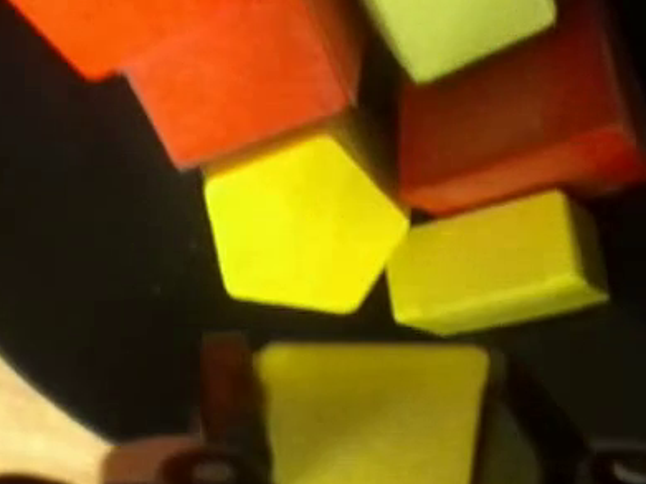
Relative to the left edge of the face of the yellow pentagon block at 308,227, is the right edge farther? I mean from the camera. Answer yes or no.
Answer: no
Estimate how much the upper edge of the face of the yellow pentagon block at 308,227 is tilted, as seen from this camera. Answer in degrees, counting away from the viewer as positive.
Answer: -28
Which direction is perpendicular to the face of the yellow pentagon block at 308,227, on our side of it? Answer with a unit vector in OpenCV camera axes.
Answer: x=-0.13, y=0.47, z=-0.87
